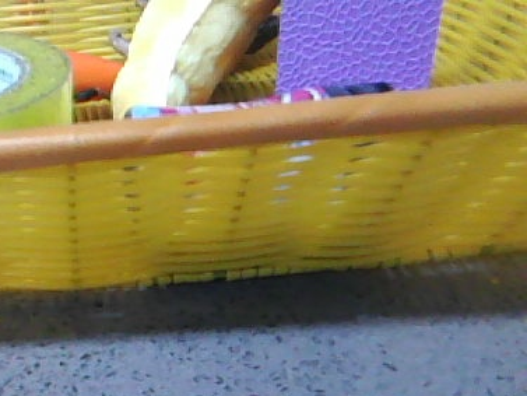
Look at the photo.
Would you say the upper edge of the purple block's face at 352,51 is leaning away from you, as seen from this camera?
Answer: no
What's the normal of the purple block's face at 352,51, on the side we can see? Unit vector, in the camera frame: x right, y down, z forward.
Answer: [-0.15, 0.43, -0.89]
